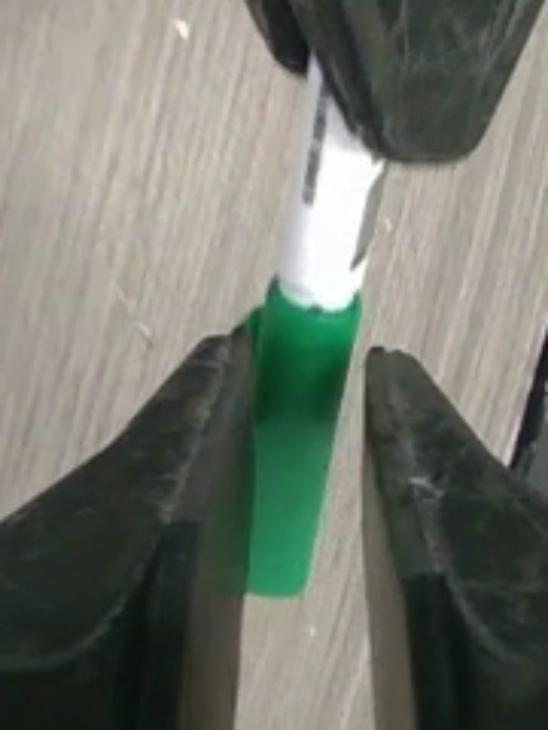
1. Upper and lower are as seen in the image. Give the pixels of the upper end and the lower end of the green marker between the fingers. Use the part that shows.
(353, 74) and (267, 596)
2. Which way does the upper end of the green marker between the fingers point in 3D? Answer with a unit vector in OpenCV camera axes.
(0.12, -0.80, -0.59)
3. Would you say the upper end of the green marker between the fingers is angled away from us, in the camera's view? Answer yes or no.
No
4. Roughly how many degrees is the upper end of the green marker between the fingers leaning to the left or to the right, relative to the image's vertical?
To the right by 9 deg
